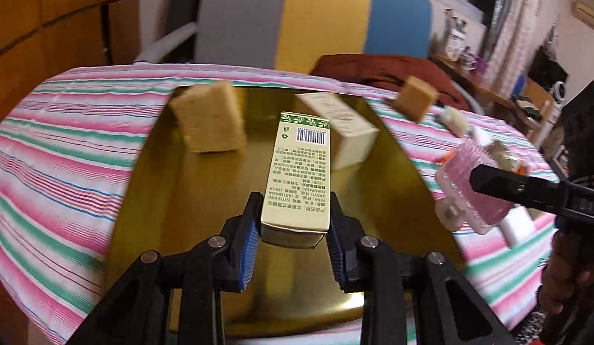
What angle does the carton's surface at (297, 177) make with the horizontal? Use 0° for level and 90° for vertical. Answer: 11 degrees
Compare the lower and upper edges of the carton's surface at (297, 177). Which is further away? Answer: upper
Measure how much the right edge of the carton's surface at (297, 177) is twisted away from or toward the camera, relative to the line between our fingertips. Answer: 3 degrees away
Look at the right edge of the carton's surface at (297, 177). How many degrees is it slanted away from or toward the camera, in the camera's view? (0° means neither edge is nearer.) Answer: 6 degrees away
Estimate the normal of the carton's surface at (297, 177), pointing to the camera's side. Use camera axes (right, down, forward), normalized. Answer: (0.08, -0.54, -0.84)
